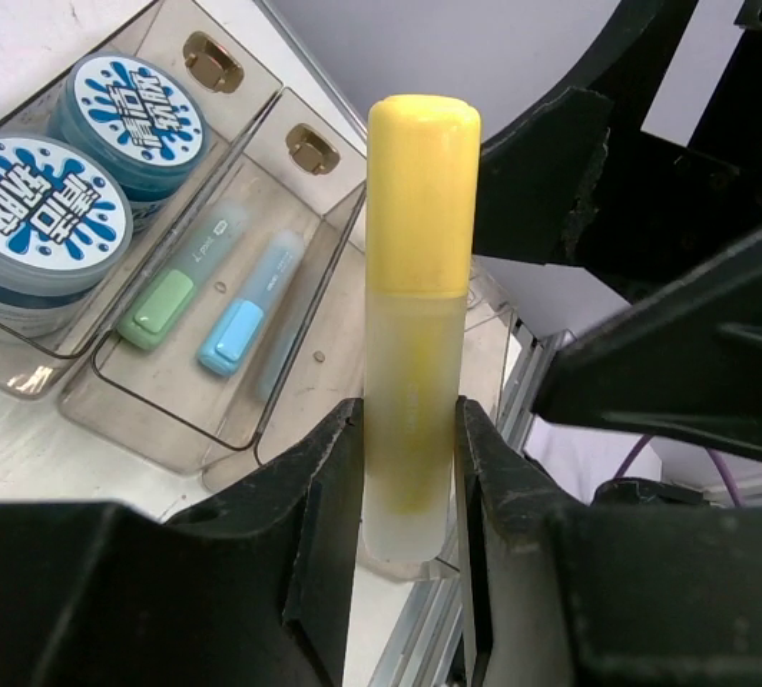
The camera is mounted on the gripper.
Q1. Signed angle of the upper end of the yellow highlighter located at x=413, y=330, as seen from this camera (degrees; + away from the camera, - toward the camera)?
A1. -24

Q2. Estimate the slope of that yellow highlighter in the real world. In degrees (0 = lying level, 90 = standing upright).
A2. 36 degrees

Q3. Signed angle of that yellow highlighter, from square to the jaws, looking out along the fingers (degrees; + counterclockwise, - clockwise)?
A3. -3

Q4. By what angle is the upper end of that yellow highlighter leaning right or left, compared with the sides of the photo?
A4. 2 degrees right

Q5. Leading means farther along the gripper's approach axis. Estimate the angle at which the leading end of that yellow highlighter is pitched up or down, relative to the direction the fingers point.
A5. 61 degrees up

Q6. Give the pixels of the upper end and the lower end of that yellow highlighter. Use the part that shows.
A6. x=422, y=95 and x=405, y=560

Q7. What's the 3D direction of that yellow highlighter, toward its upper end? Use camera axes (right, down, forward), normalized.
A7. [0.01, -0.93, -0.37]

